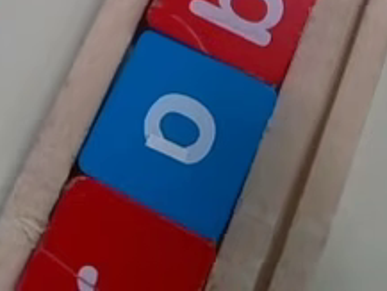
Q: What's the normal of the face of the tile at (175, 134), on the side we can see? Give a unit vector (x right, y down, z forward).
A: (0.04, -0.04, -1.00)
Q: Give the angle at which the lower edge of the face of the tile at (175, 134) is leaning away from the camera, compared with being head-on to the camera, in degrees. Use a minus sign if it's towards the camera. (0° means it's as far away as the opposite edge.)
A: -3
